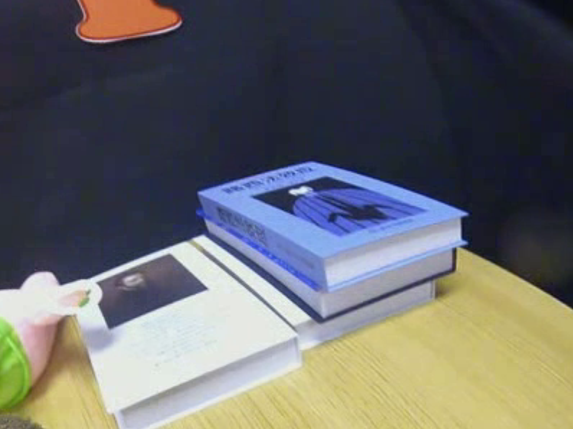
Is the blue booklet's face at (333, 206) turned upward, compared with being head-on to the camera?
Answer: yes
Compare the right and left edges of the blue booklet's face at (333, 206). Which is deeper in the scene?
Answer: left
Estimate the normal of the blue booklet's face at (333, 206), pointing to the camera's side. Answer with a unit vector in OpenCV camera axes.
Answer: [-0.19, -0.90, -0.39]
